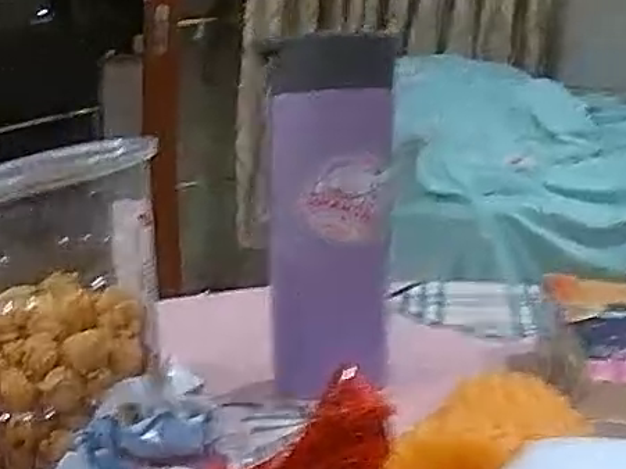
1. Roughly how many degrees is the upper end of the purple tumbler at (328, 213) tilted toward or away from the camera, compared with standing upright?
away by 2°
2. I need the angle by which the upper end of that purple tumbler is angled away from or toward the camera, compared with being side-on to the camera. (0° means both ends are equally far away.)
toward by 5°
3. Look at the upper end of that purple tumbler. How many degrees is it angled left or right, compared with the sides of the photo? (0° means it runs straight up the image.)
0°
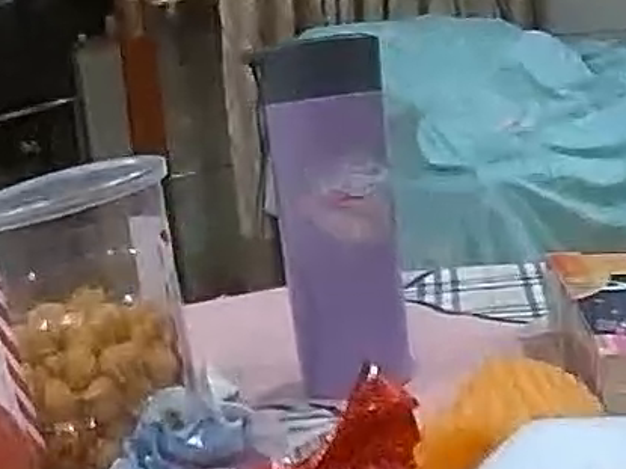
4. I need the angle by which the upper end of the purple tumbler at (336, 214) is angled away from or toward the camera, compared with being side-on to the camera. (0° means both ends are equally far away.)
toward by 6°
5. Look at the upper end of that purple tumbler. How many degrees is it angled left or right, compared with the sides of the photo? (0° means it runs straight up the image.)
left by 7°
